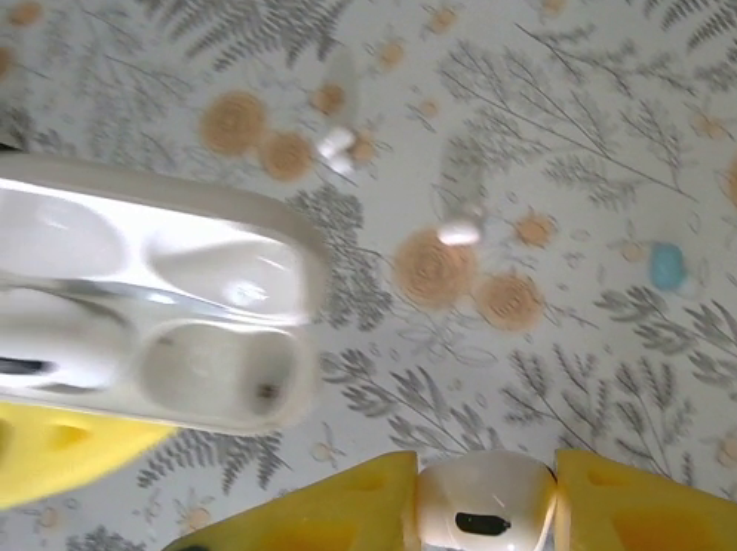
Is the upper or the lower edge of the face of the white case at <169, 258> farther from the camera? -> lower
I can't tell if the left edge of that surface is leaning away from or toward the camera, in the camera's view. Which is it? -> away
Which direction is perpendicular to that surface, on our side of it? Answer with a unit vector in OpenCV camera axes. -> (-0.14, 0.57, -0.81)
